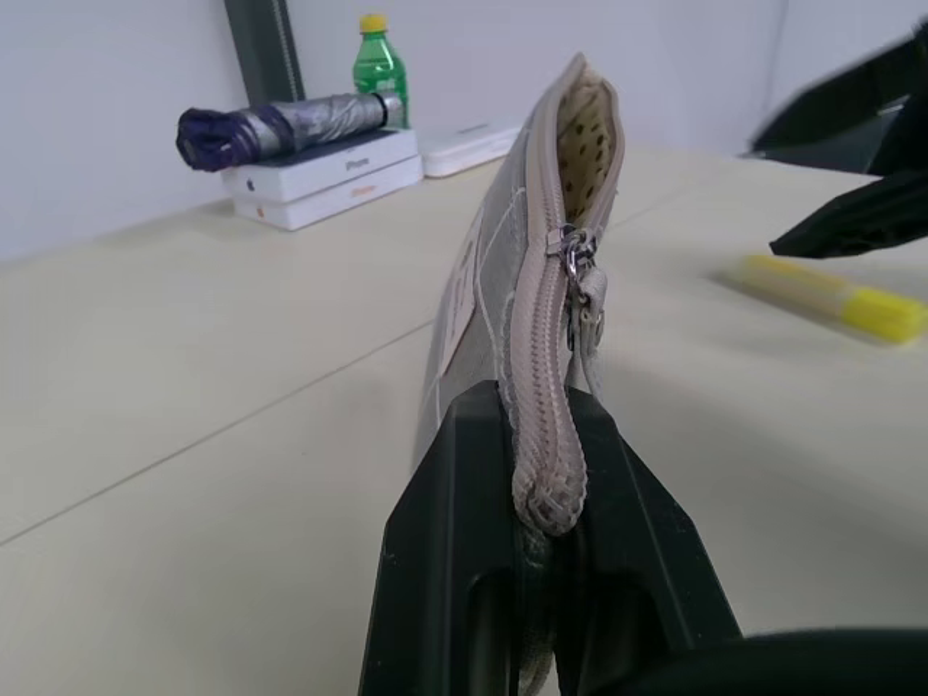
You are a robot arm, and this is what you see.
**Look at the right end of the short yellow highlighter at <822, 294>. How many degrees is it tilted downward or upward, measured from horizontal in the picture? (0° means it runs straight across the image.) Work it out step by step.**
Ends: right <923, 329>; left <735, 264>
Result: downward by 19 deg

